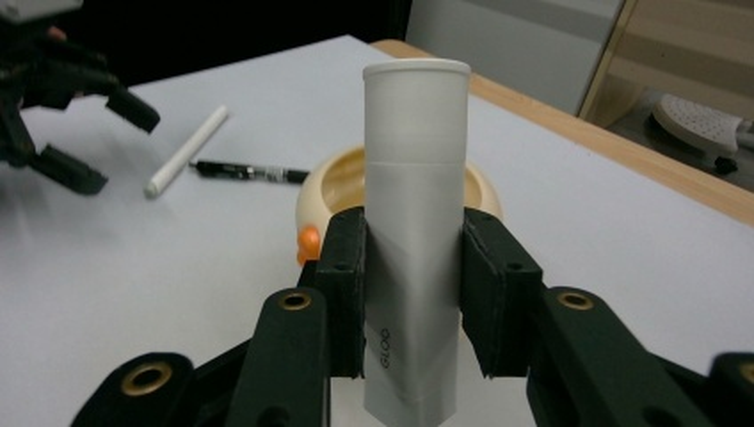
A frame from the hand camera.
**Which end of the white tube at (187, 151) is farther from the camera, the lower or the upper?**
upper

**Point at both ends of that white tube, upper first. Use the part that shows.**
(226, 109) and (146, 195)

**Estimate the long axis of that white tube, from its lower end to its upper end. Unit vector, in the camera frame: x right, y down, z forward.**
[0.15, -0.66, 0.73]

